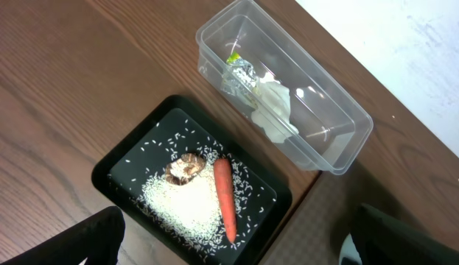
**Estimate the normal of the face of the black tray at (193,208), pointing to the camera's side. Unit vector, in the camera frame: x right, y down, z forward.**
x=0.24, y=-0.23, z=-0.94

